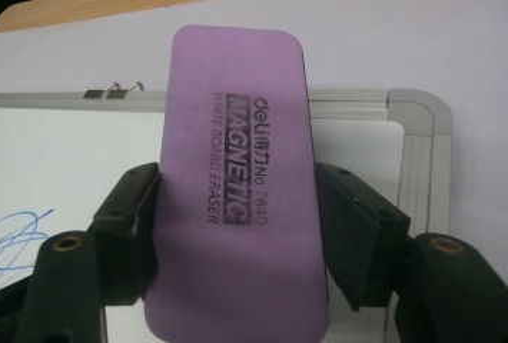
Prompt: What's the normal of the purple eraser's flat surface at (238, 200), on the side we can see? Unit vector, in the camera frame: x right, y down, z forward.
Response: (0.13, -0.32, -0.94)

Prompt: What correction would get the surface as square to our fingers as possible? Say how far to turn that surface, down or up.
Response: Turn it 37° down

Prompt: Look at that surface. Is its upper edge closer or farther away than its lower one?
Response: Farther away

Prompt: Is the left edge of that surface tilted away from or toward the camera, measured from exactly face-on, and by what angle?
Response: 5° toward

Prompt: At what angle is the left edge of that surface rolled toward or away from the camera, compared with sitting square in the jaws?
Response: 2° away

